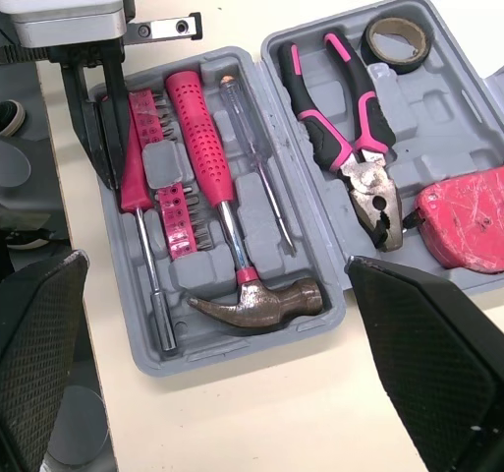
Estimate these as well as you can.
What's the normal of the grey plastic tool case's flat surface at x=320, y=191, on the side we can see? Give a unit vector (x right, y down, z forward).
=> x=0.05, y=-0.31, z=-0.95
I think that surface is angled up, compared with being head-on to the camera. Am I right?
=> yep
